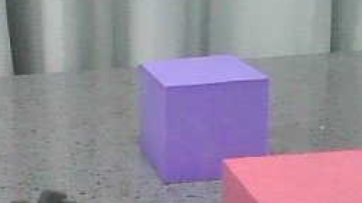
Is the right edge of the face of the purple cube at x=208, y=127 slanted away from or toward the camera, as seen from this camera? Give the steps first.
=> Normal (right, down, forward): (0.27, 0.30, -0.91)
Result: Away.
